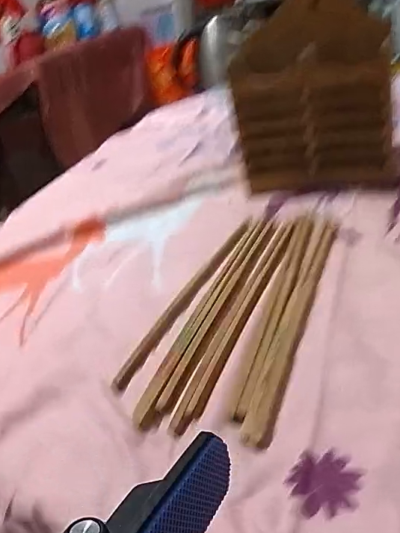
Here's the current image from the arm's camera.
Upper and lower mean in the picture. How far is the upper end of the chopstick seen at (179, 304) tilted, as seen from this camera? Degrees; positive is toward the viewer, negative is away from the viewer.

-36

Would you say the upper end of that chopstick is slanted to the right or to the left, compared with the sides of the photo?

right

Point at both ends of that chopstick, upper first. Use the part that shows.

(250, 222) and (114, 389)

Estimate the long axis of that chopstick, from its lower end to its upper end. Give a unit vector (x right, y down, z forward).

x=0.52, y=-0.57, z=0.63

